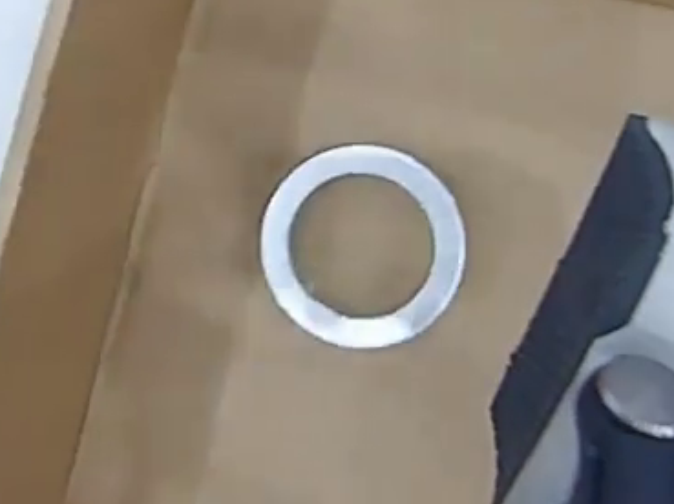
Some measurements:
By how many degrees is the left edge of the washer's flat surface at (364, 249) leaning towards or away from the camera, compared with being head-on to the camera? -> Away from the camera by 9 degrees
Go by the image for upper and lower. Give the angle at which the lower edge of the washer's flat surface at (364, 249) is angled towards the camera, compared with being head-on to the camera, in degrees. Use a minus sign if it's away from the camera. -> -2
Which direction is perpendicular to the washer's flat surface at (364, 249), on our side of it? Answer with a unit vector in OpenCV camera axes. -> (-0.18, 0.03, -0.98)
